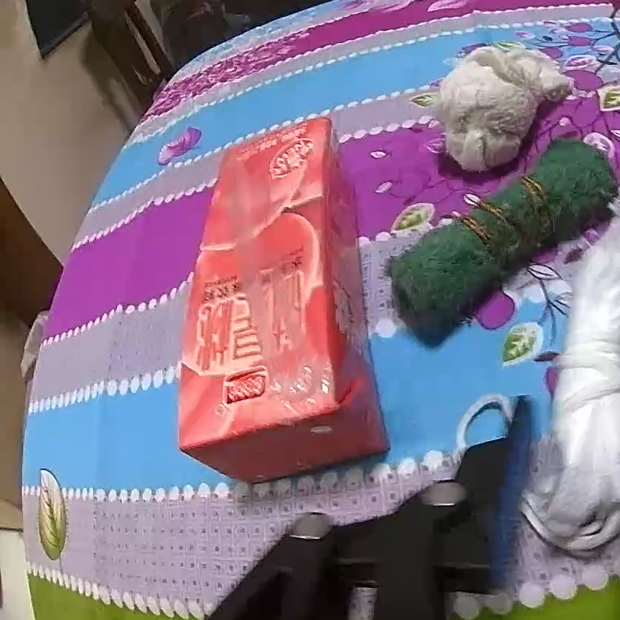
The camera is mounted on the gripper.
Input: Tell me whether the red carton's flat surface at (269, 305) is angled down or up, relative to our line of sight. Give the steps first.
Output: Normal (right, down, forward): (-0.42, -0.53, -0.73)
Result: Up
